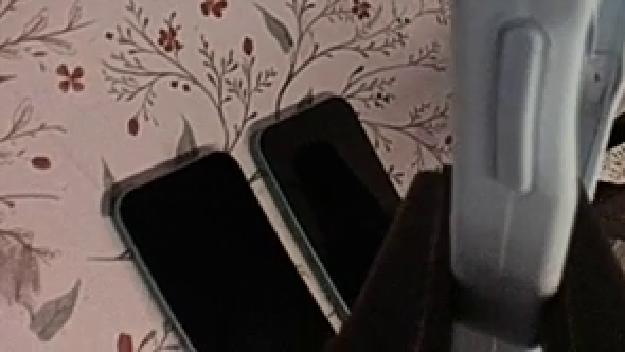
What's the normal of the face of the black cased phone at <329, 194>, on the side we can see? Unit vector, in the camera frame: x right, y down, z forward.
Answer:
x=0.58, y=-0.17, z=-0.80
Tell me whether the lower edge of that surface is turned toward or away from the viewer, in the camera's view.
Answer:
toward
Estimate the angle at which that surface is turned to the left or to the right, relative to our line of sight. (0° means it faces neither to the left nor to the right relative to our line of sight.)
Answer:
right by 37 deg
